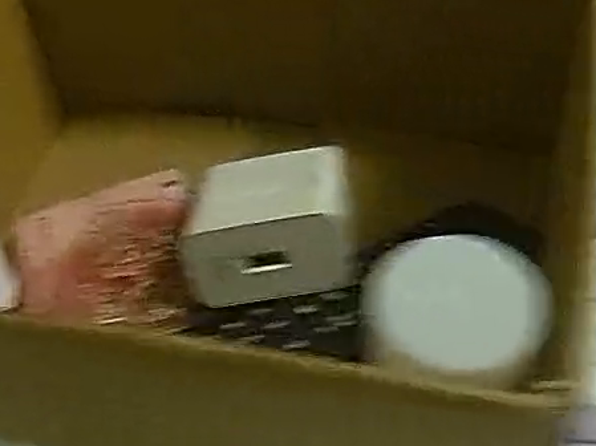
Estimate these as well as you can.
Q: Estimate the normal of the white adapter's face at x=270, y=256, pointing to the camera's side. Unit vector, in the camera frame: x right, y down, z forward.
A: (-0.06, 0.28, -0.96)
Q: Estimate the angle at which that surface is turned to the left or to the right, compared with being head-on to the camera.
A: 5° to the left
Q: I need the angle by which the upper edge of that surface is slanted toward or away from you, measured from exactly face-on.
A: 19° toward me
